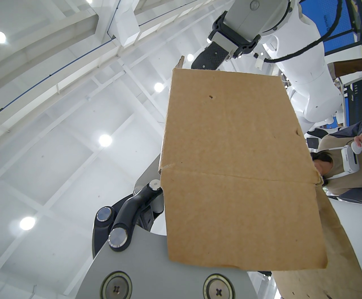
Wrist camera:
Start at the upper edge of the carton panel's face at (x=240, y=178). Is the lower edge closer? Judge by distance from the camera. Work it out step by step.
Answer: Normal (right, down, forward): x=0.03, y=-0.38, z=-0.92
Result: yes
